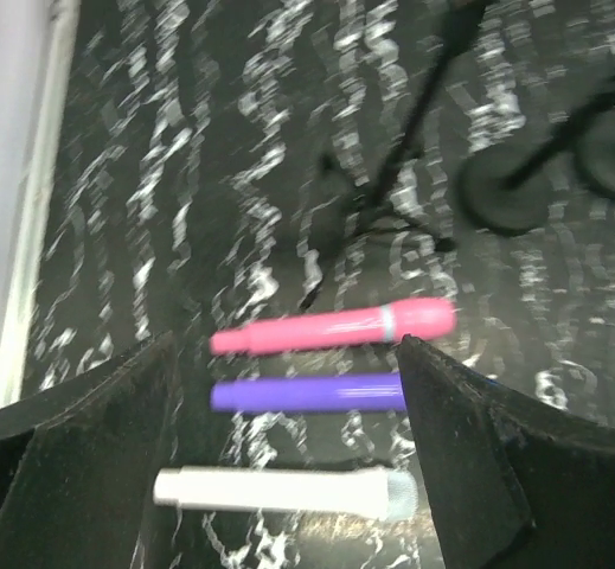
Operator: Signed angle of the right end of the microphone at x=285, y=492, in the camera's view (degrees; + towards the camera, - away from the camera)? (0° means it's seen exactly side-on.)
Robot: 4
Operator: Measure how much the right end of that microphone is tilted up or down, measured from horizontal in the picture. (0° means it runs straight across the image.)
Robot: 3° down
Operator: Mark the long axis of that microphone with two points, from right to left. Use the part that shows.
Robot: x=417, y=497 and x=153, y=485
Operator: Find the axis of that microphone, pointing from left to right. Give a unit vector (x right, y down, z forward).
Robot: x=1.00, y=0.02, z=-0.03
